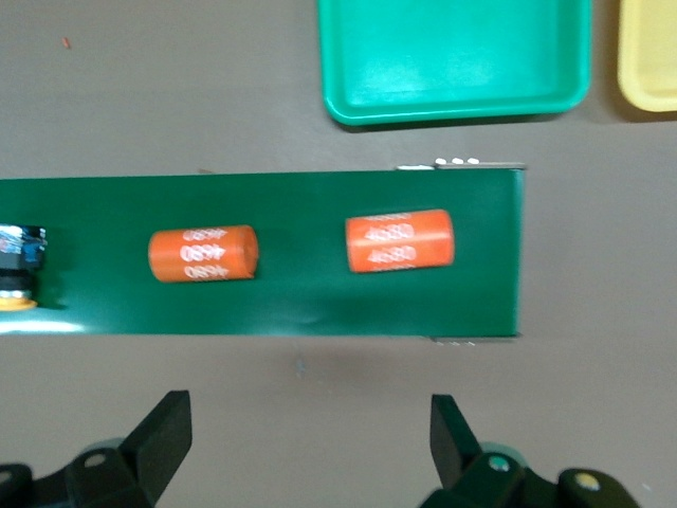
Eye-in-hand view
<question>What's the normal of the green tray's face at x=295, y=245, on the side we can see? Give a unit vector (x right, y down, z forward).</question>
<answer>x=-0.05, y=0.10, z=-0.99</answer>
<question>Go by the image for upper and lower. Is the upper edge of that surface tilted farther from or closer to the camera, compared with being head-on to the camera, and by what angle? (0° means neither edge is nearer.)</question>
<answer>Closer by 4°.</answer>
